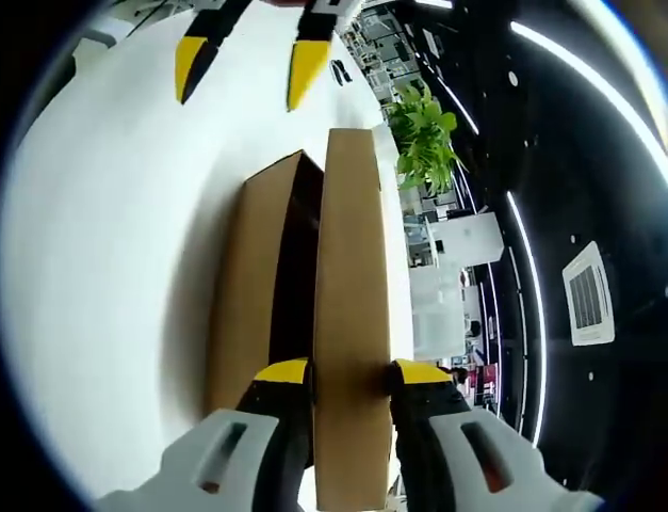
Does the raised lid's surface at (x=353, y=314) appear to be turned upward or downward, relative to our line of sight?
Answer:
Up.
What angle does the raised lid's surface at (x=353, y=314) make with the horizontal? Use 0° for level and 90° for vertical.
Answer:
59°.
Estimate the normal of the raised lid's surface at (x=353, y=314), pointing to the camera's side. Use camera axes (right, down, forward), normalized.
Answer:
(-0.01, -0.46, -0.89)
